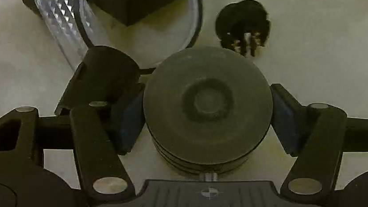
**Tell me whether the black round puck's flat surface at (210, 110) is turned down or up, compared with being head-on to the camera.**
Up.

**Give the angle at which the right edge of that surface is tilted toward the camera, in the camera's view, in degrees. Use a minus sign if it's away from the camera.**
2

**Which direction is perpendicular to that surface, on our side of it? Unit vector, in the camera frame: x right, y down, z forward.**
(-0.10, -0.36, -0.93)

